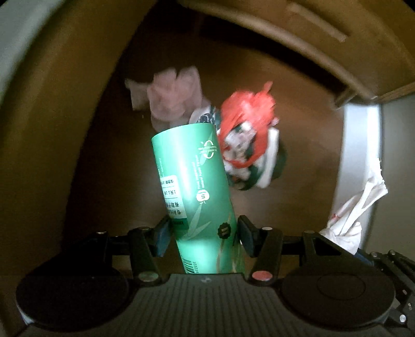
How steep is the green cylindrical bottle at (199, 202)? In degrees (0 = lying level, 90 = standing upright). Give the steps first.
Ends: upper (183, 125); lower (216, 279)
Axis, lower to upper (right, down, forward): [-0.20, -0.98, 0.01]
Up: [0.12, -0.01, -0.99]
Result: 2°.
